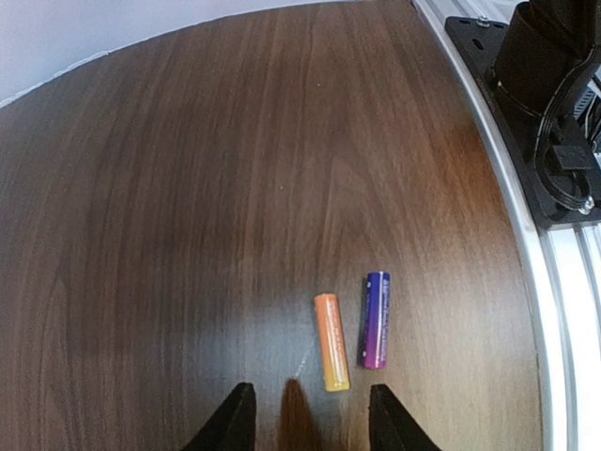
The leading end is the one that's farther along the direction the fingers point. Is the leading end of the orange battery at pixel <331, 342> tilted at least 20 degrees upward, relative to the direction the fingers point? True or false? true
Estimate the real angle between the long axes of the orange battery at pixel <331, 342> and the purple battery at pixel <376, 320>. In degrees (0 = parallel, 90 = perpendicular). 11 degrees
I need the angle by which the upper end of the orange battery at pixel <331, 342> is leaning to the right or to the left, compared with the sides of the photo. left by 7 degrees
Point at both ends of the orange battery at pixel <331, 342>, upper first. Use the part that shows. <325, 293> and <337, 391>
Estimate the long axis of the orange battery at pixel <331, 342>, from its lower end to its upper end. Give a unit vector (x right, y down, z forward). [-0.10, -0.90, 0.42]
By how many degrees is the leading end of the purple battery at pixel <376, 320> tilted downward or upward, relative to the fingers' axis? up by 45 degrees
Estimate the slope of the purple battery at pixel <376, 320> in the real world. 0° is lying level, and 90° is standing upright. 1 degree
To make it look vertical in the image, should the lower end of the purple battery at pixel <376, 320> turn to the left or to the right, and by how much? turn it right by 2 degrees
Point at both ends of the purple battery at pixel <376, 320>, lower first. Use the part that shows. <374, 368> and <377, 271>
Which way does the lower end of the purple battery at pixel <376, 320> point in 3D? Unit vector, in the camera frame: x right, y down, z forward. [-0.09, 0.92, -0.38]
